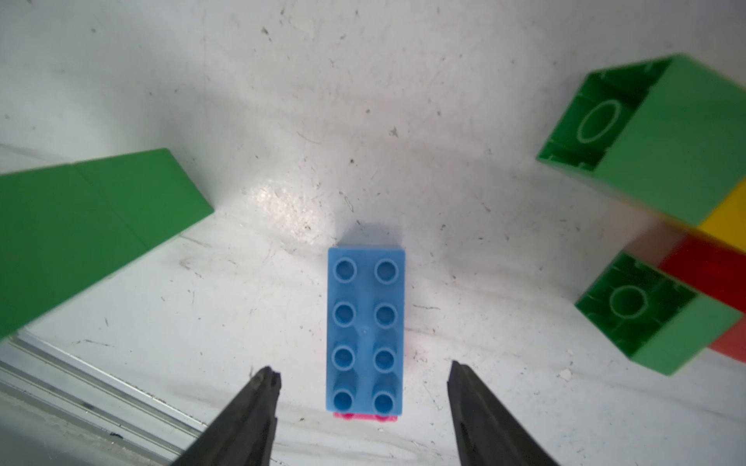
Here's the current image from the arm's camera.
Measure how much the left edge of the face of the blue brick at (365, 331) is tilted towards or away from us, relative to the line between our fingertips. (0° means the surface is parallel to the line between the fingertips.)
Away by 1°.

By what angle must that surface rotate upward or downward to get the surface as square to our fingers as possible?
Turn it down by 21°.

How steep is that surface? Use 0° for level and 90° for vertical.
18°.

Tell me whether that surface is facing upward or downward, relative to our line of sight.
Down.

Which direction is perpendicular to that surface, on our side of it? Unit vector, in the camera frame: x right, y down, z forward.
[0.02, 0.09, -1.00]

